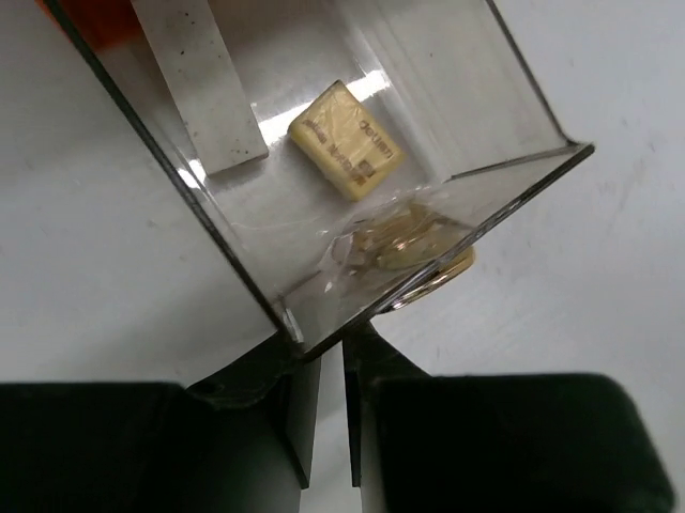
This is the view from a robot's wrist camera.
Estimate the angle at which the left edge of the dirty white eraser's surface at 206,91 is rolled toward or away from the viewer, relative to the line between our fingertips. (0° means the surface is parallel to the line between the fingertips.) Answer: Toward by 15°.
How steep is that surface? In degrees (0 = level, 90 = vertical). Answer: 6°.
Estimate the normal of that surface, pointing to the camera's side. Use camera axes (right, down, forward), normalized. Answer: [0.26, 0.13, -0.96]
